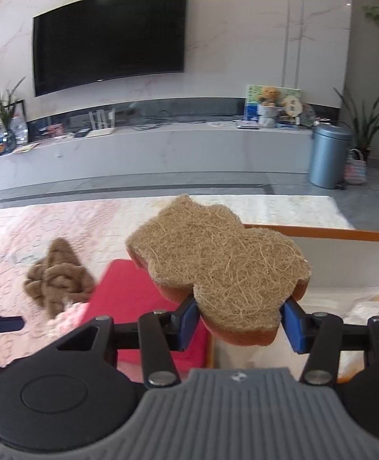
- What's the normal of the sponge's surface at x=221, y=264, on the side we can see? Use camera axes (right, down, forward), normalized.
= x=-0.18, y=-0.66, z=-0.73
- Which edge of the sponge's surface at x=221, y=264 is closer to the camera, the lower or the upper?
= lower
